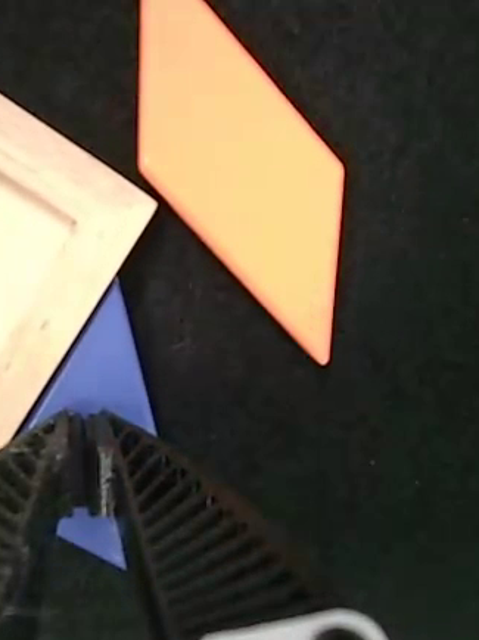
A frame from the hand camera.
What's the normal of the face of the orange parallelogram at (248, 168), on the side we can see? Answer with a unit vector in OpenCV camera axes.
[0.21, 0.17, -0.96]

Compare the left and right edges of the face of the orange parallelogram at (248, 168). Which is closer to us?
Left

